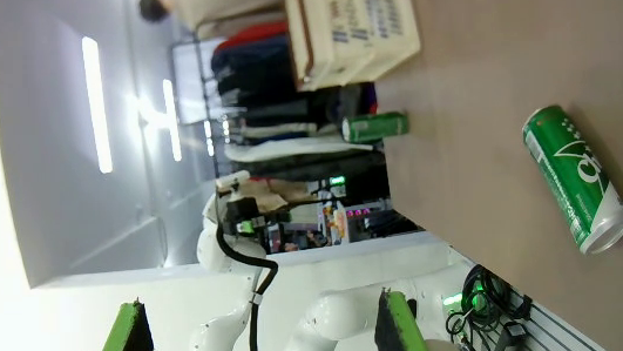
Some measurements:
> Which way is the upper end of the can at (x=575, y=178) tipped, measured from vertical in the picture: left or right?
left
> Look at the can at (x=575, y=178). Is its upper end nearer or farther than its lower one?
farther
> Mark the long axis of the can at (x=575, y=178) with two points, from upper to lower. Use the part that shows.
(x=534, y=113) and (x=610, y=246)
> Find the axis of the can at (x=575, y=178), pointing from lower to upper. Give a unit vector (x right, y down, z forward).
[-0.13, -0.75, 0.65]
